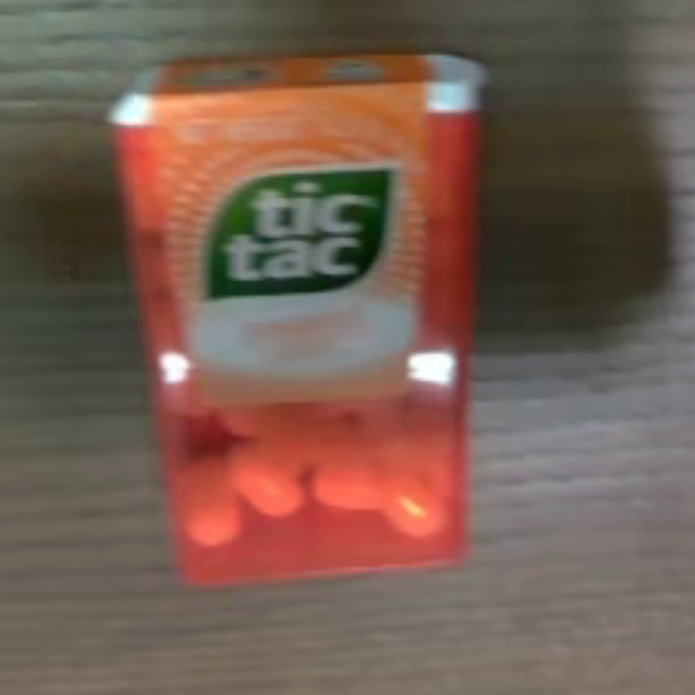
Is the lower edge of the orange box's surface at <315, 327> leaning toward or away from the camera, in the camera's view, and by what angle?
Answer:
away from the camera by 31 degrees
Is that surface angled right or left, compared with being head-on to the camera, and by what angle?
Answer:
right by 2 degrees
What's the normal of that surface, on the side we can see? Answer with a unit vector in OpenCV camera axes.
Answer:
x=0.06, y=0.53, z=-0.84
